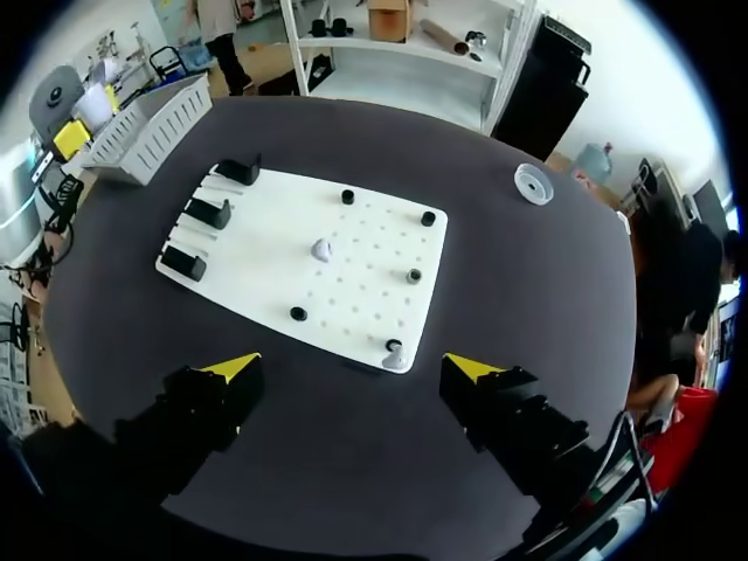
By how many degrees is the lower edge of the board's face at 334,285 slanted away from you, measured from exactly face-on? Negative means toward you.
-16
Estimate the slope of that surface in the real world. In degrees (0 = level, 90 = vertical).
0°
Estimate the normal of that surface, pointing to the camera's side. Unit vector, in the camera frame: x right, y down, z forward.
x=0.04, y=-0.30, z=-0.95
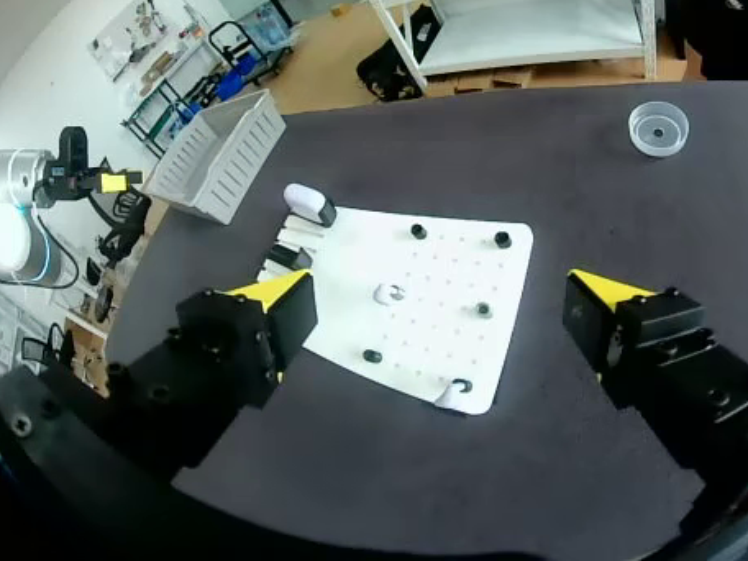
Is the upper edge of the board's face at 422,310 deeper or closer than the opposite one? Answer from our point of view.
deeper
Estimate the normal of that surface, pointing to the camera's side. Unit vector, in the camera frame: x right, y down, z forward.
x=-0.52, y=-0.36, z=-0.78
